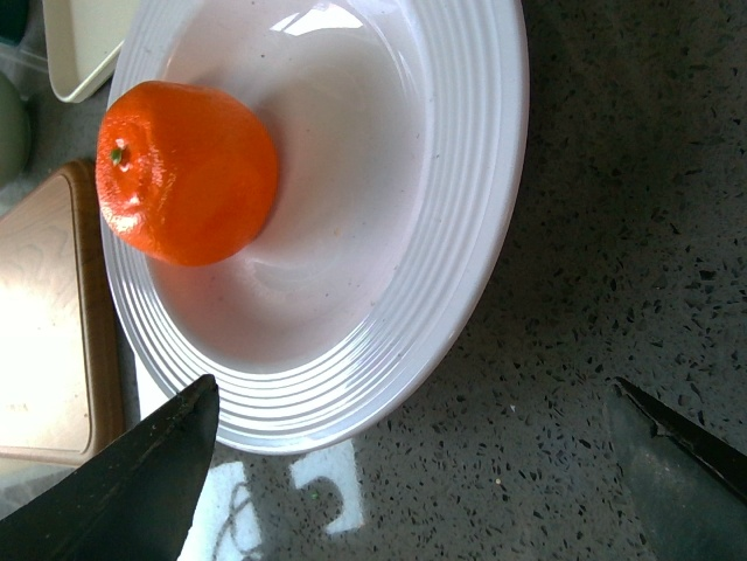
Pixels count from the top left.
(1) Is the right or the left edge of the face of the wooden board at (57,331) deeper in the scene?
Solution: left
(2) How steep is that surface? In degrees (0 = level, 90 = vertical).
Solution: 2 degrees
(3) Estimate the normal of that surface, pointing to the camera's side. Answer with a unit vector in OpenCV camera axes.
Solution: (-0.59, -0.02, -0.81)
